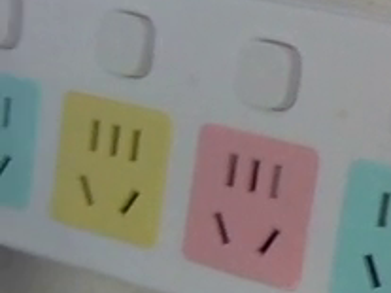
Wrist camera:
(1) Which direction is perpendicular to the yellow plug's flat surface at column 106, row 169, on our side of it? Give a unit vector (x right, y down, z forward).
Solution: [-0.69, -0.05, -0.73]
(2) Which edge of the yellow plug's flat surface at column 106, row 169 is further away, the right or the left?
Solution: Left
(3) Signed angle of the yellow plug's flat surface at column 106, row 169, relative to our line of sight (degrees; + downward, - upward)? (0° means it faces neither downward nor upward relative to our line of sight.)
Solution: -2
